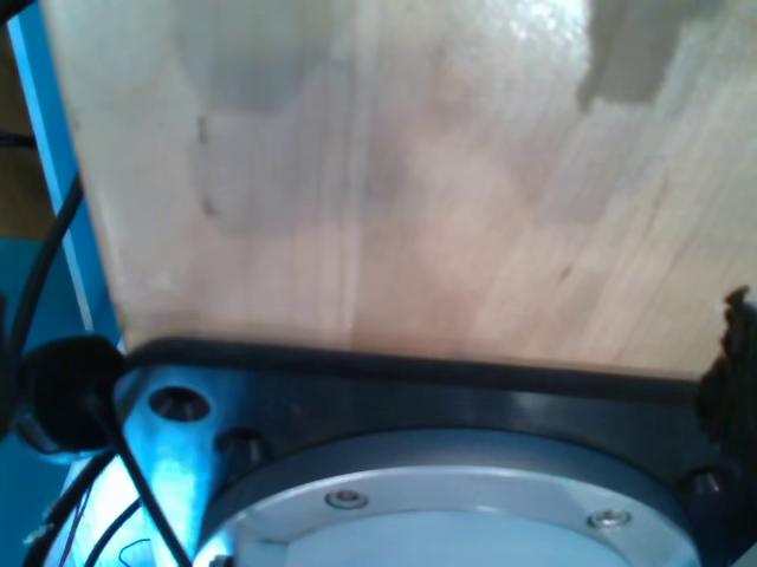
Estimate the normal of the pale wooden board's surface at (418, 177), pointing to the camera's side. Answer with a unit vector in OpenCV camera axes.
x=-0.03, y=0.68, z=-0.73
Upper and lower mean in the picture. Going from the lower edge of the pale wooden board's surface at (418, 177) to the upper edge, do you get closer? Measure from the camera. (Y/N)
Y
